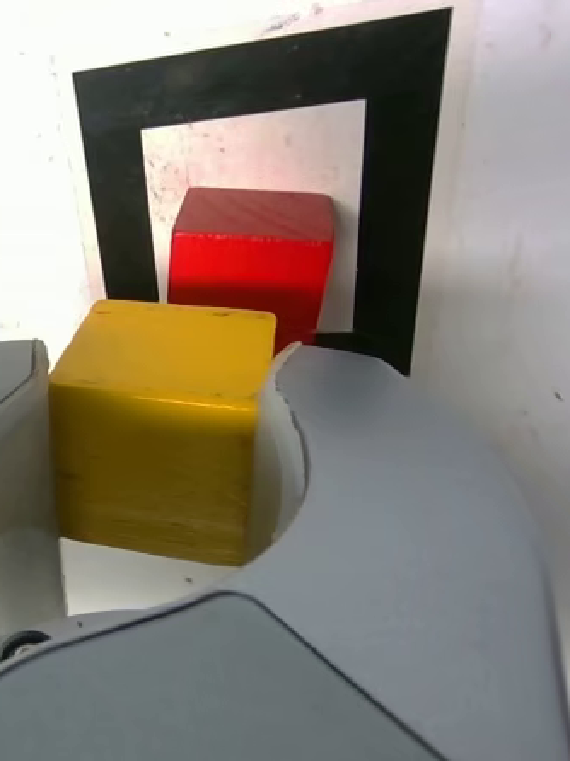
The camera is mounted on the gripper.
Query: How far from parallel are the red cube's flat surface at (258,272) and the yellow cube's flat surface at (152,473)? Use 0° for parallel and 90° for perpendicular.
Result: 8 degrees.
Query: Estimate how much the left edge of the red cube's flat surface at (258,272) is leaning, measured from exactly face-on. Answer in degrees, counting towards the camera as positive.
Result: -1
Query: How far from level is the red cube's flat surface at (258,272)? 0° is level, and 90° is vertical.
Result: 4 degrees.
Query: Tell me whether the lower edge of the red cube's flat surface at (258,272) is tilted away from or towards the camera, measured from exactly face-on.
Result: Away.
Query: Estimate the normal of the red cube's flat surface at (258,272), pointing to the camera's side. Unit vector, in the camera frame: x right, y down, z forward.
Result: x=0.01, y=0.47, z=-0.88
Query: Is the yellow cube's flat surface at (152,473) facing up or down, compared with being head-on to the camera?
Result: Down.
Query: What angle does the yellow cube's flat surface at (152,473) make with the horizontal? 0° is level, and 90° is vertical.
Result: 11 degrees.
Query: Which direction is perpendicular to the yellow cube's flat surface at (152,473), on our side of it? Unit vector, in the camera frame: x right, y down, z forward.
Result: x=0.02, y=0.35, z=-0.94
